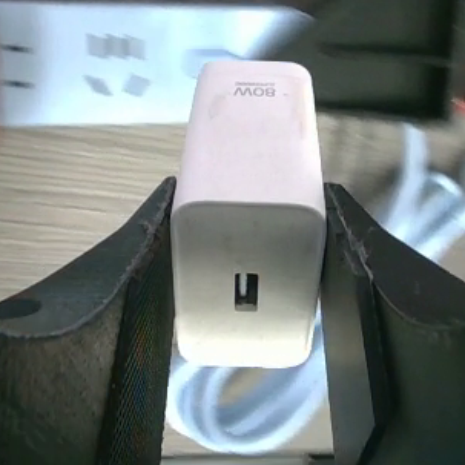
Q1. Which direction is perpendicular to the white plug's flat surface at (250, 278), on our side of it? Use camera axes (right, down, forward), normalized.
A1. x=-0.08, y=0.67, z=-0.74

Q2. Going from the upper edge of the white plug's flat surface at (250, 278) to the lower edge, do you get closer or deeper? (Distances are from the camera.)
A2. deeper

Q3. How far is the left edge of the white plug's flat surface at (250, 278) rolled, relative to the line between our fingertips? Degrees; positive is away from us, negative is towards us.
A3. 2

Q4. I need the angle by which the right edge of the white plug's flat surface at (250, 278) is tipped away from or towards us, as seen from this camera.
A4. 4 degrees towards

